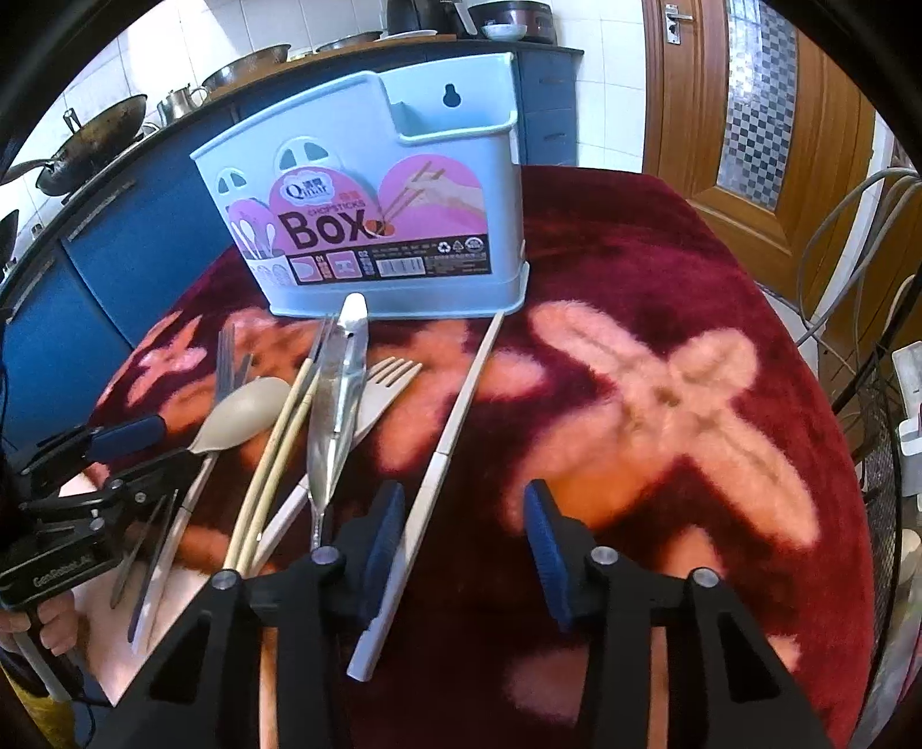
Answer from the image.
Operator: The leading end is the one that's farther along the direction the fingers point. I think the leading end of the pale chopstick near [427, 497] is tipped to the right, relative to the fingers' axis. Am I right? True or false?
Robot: true
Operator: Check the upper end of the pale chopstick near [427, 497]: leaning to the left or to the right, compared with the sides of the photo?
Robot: right
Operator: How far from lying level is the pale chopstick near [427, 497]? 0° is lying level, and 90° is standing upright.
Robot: 0 deg
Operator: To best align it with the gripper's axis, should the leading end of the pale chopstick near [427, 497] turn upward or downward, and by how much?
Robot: turn it 38 deg down
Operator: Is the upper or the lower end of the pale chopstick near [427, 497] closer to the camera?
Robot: lower
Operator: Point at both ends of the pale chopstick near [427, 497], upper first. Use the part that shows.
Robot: [497, 310] and [358, 680]
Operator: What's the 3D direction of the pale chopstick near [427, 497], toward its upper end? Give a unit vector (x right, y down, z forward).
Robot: [0.29, -0.72, 0.63]
